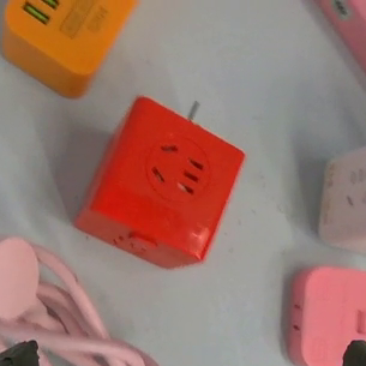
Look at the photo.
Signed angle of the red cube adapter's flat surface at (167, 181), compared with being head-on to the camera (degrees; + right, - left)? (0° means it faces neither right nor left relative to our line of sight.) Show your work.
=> Normal (right, down, forward): (0.33, -0.21, -0.92)
Result: 18
